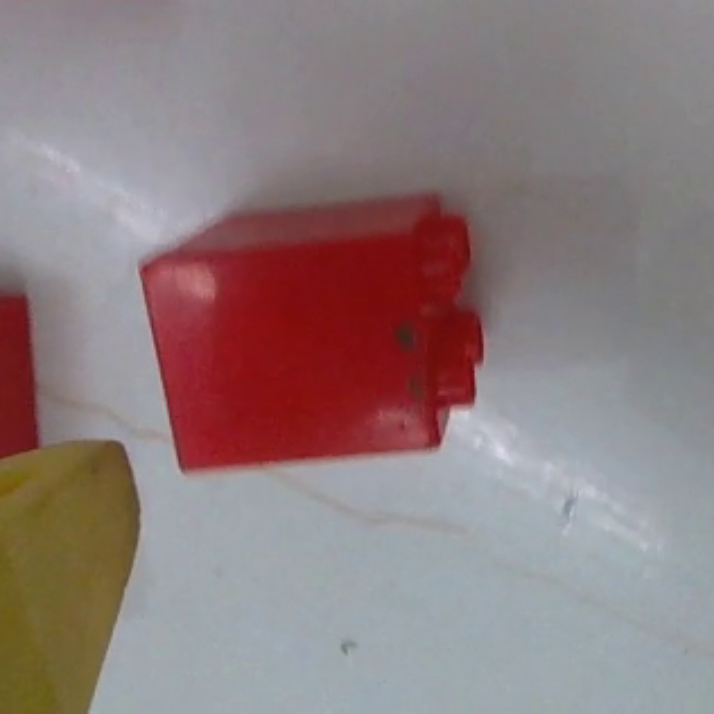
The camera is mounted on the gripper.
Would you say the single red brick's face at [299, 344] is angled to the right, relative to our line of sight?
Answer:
No
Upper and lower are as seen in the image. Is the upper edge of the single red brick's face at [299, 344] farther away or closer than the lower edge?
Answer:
Closer
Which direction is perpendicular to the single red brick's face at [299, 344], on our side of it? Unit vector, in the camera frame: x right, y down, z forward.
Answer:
[-0.21, 0.35, -0.91]
